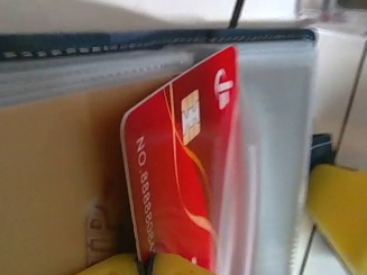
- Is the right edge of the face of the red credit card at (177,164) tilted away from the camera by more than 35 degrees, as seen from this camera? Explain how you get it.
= Normal (right, down, forward): [0.85, 0.11, -0.52]
Result: Yes
